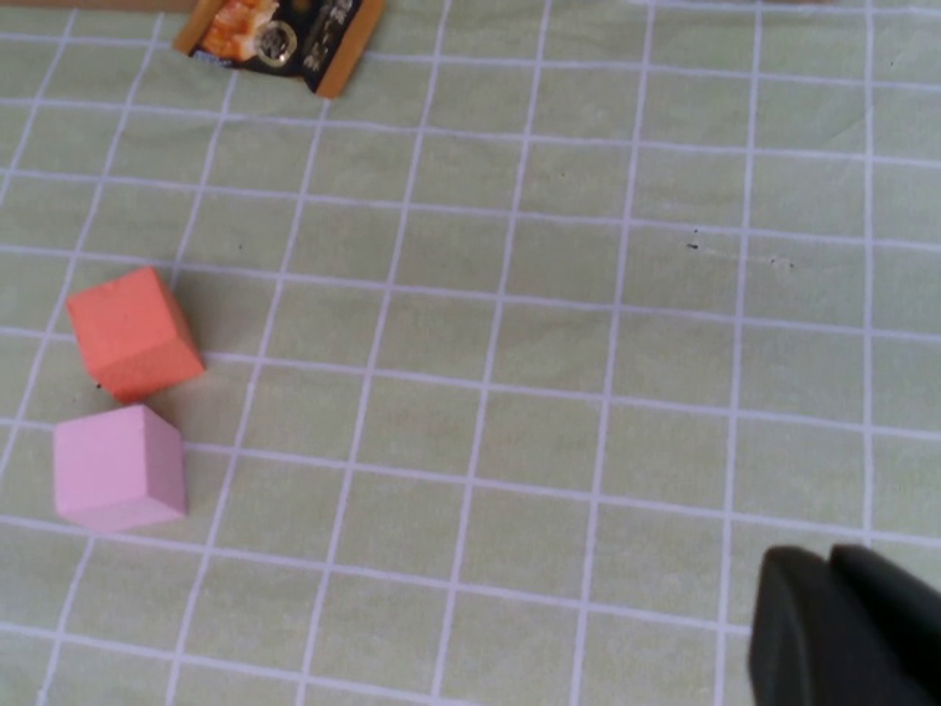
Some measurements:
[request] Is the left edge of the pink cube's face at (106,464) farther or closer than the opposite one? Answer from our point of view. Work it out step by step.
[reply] Normal (right, down, forward): x=-0.11, y=-0.38, z=-0.92
Result: Farther
